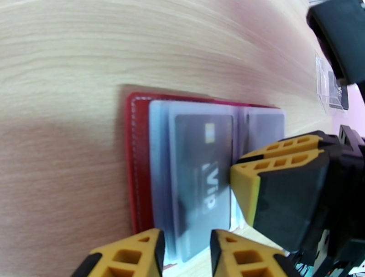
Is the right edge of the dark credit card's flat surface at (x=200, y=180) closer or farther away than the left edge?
Farther away
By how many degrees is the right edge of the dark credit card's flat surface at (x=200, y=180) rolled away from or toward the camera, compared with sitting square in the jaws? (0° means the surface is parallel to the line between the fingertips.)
Away by 40 degrees
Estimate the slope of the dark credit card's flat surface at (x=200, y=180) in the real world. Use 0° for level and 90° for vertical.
4 degrees
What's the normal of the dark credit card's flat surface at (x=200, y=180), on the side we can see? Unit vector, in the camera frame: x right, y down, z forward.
x=0.65, y=0.05, z=-0.76
